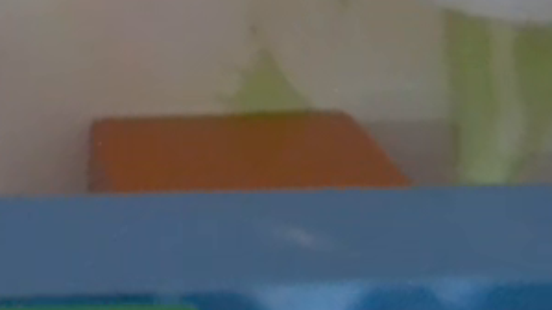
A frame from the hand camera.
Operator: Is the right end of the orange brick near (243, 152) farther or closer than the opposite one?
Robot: farther
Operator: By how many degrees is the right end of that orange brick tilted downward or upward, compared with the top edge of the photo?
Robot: 1 degree up
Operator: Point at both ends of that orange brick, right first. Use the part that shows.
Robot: (404, 150) and (88, 155)
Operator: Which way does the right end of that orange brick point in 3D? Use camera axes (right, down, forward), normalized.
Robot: x=0.95, y=-0.03, z=0.30
